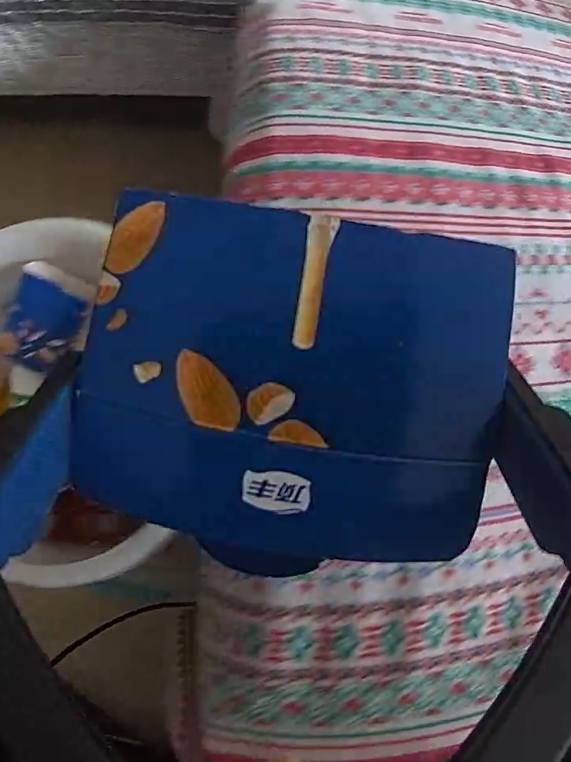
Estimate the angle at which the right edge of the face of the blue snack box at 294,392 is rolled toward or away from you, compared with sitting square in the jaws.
Toward by 2°.

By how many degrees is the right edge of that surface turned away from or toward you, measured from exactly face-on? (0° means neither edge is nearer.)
0°.

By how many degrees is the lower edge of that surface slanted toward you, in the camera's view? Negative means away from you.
-4

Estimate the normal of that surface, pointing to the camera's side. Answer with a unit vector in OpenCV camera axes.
[-0.02, 0.05, -1.00]

